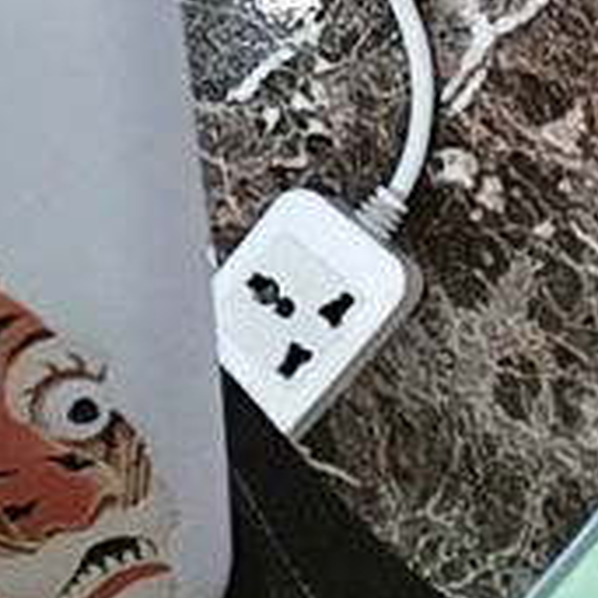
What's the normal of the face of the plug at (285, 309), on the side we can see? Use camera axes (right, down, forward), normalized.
(-0.22, 0.00, -0.98)

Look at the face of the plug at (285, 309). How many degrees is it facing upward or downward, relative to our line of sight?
0°.

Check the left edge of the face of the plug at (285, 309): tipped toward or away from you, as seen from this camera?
Away from me.

